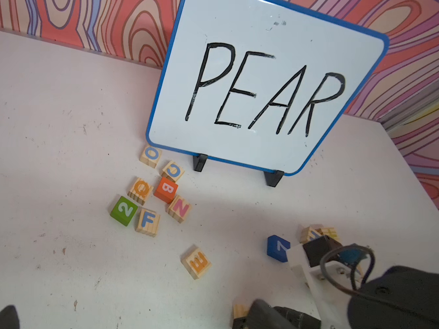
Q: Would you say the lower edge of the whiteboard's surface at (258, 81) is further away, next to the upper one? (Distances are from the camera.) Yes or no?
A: yes
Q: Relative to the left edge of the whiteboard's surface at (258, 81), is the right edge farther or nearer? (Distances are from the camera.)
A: farther
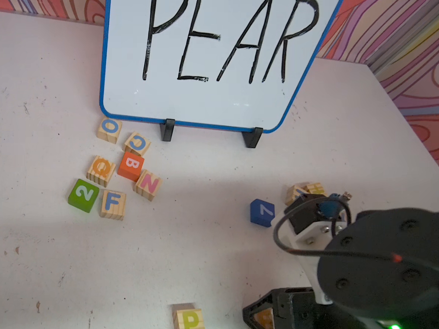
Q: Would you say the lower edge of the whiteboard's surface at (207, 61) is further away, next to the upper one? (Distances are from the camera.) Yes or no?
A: yes
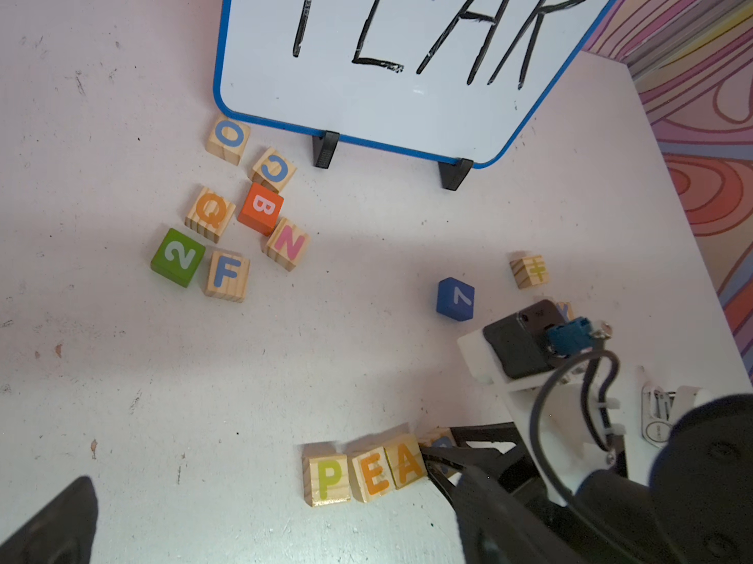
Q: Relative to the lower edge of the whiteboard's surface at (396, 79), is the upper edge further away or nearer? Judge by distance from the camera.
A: nearer
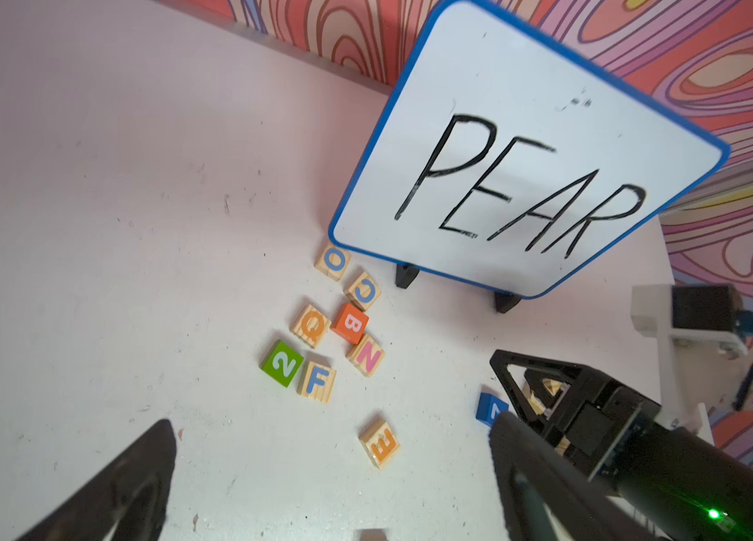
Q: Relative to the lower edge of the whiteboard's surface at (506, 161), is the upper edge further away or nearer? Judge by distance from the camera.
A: nearer
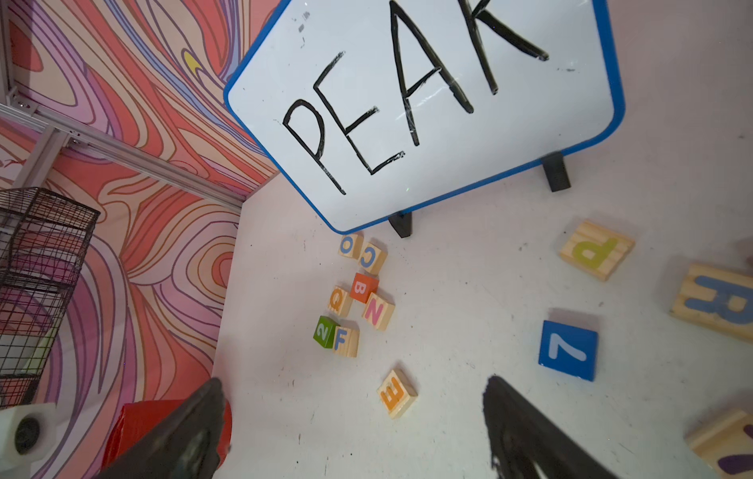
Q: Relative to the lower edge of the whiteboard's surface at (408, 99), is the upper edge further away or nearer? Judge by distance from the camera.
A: nearer
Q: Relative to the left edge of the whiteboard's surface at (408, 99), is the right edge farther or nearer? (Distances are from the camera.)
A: nearer
